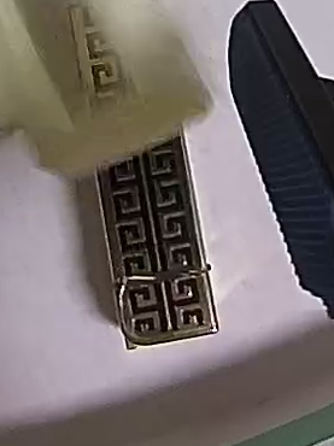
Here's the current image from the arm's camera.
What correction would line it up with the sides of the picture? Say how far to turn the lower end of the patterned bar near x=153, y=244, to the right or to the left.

turn it 10° to the left

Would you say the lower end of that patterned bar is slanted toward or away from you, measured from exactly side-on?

away from me

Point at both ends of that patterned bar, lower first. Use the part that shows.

x=171, y=343 and x=135, y=145

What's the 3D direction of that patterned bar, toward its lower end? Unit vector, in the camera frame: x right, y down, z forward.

x=0.19, y=0.97, z=0.13

